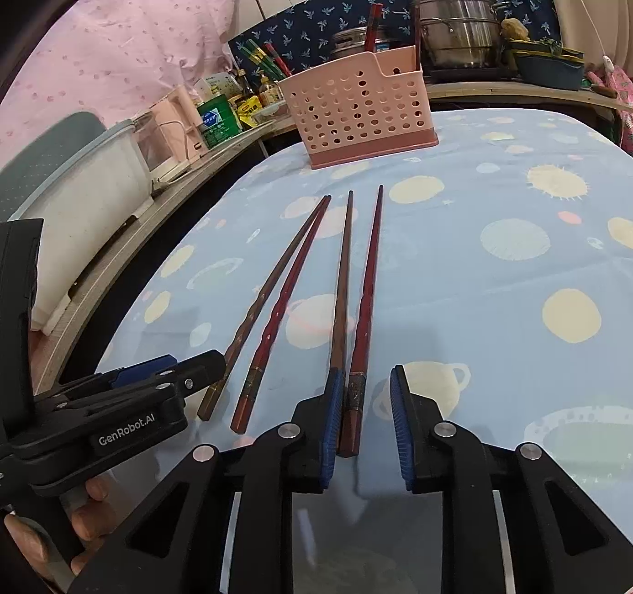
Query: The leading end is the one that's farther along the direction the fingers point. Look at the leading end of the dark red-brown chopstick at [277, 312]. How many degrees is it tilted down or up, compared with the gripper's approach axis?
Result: Up by 35 degrees
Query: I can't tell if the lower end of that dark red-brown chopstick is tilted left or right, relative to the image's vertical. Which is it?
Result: Left
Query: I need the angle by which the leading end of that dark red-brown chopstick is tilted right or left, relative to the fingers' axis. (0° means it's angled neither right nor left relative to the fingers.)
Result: Right by 9 degrees
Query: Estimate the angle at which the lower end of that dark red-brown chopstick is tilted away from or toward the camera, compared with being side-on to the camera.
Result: Toward by 42 degrees
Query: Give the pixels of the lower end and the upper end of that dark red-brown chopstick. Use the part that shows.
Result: [237, 433] and [329, 196]
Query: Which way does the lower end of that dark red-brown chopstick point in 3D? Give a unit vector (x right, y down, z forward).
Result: [-0.23, 0.74, -0.63]
